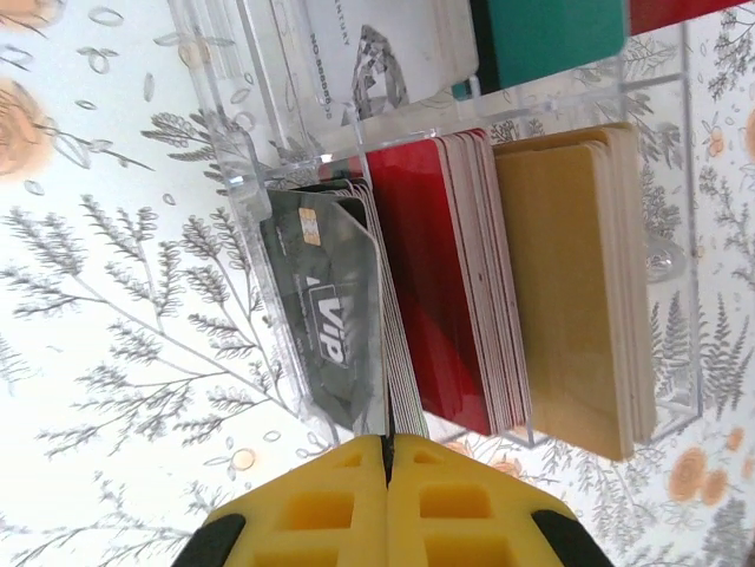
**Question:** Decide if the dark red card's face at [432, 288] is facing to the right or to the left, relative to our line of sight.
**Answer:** Left

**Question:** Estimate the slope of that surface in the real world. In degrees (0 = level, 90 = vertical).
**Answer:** 75°

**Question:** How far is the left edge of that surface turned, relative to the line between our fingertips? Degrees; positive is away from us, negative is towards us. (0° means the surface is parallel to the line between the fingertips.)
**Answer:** 48

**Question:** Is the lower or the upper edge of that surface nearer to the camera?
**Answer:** Upper

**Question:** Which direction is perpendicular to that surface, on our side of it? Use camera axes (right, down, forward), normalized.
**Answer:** x=-0.74, y=0.33, z=-0.58

